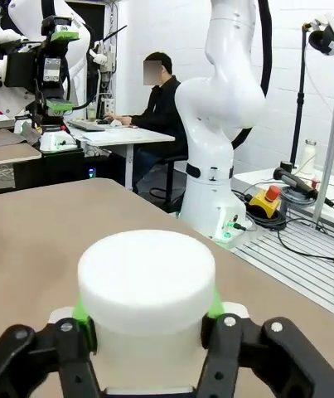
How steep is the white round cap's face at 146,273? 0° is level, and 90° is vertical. 4 degrees
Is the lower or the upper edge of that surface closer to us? Lower
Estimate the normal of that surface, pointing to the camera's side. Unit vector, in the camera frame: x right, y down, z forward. x=0.01, y=-0.91, z=-0.40
